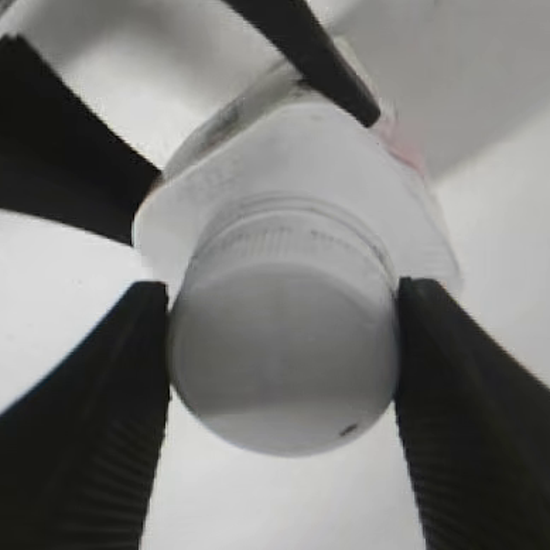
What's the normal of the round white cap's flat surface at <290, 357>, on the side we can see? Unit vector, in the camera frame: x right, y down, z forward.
(-0.10, 0.24, -0.96)
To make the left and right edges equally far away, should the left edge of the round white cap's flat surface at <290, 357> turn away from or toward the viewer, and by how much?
Turn it 5° toward the viewer.
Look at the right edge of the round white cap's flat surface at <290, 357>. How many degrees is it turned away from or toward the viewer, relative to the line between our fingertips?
6° toward.
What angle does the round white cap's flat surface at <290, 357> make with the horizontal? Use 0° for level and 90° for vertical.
9°.
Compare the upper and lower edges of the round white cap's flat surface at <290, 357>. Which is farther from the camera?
Lower.
